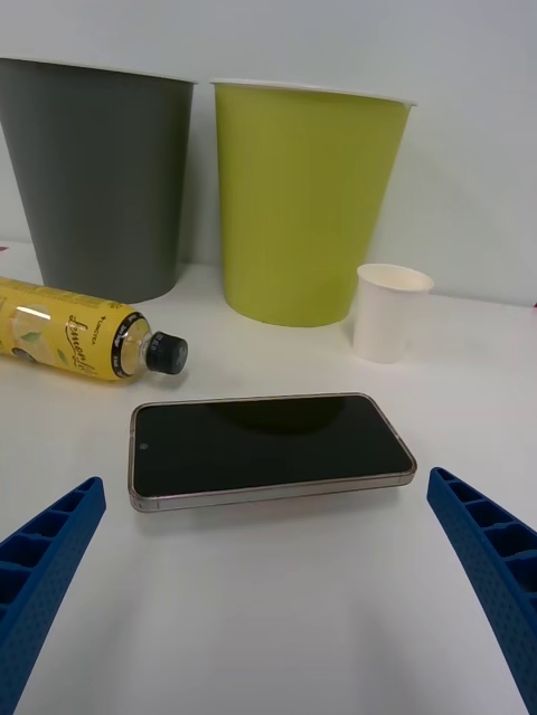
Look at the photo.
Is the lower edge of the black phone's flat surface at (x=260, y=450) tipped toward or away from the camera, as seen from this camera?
Toward the camera
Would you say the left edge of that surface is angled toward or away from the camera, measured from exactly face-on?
Toward the camera
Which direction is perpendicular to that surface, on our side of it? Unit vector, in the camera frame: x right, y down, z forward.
x=0.11, y=-0.86, z=-0.50
